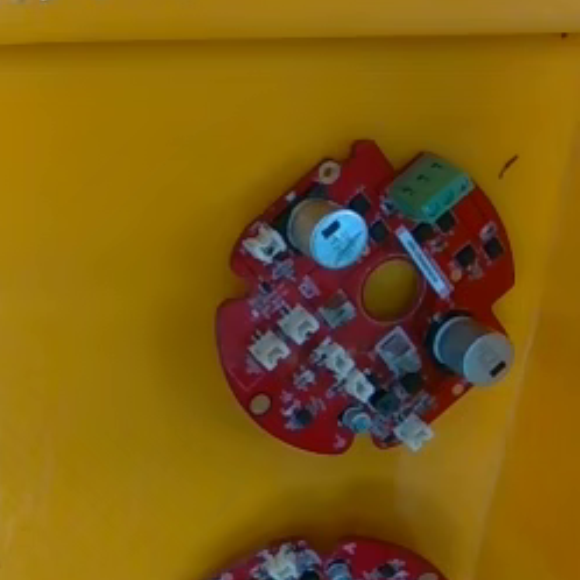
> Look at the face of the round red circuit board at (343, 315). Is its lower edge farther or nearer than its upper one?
Farther
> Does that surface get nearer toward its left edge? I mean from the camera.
Yep
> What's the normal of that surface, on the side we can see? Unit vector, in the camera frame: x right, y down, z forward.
x=0.45, y=0.32, z=-0.84
